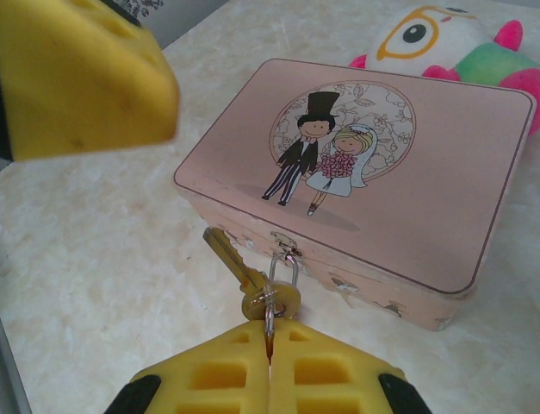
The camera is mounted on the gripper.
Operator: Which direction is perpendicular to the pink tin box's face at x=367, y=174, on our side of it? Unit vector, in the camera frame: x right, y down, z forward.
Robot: x=-0.25, y=-0.53, z=-0.81
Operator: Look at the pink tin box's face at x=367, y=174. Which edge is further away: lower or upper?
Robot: the upper edge
